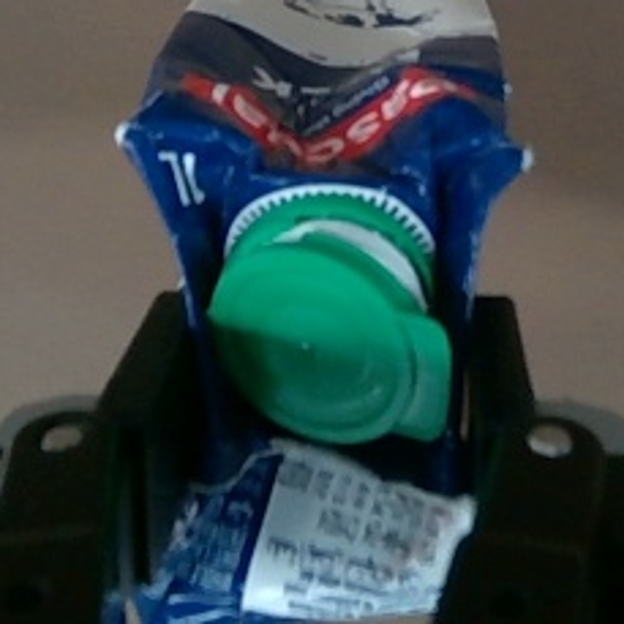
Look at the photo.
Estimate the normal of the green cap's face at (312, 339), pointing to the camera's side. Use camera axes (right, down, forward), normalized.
[-0.30, 0.50, -0.81]

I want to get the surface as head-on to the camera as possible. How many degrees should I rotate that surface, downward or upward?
Turn it 33° upward.

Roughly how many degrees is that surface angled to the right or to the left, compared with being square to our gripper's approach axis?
14° to the left.

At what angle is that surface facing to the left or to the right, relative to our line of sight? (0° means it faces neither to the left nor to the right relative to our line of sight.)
21° to the left.

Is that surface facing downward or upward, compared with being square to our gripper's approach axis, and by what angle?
6° downward.

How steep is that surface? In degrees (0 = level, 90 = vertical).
11°.

